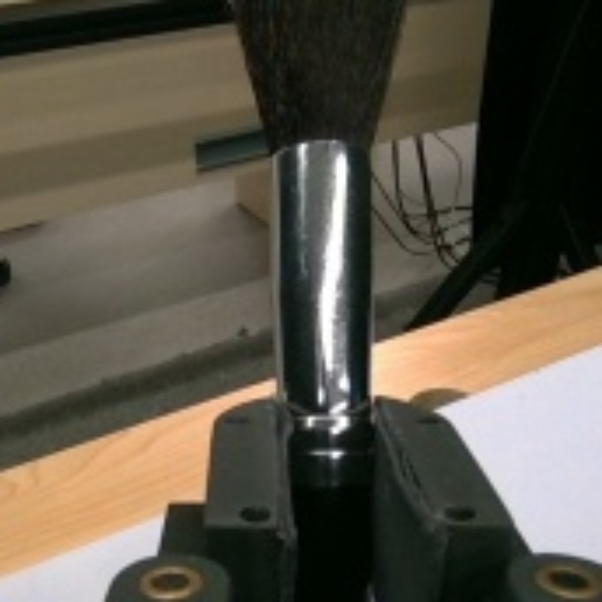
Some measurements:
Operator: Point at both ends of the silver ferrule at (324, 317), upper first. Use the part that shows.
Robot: (319, 141) and (328, 485)
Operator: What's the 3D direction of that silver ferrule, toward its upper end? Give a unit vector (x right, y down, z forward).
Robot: (-0.03, -0.99, 0.15)
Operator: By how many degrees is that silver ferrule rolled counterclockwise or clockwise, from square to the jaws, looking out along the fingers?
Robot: counterclockwise by 2°
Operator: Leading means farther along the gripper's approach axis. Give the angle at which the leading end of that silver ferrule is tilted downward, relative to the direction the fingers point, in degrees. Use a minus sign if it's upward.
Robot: -73
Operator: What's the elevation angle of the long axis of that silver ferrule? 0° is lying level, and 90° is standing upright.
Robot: 55°
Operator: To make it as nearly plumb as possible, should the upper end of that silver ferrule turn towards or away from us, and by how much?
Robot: turn it towards us by 35°
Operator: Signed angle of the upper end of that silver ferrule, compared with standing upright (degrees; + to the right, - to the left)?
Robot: 0
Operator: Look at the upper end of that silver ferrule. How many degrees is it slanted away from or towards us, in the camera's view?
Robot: away from us by 8°
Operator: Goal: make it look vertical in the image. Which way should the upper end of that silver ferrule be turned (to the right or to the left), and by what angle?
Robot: turn it to the right by 1°
